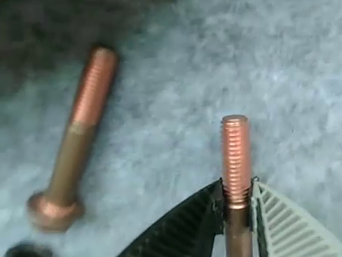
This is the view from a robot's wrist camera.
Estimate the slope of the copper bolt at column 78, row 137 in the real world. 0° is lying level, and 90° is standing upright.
3°.
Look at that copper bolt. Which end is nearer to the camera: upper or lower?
Upper.
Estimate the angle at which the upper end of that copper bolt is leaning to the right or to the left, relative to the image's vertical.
Right by 17°.
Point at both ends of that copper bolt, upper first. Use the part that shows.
column 105, row 48 and column 48, row 231
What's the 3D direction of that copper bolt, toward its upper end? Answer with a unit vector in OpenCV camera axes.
(0.35, -0.86, -0.37)
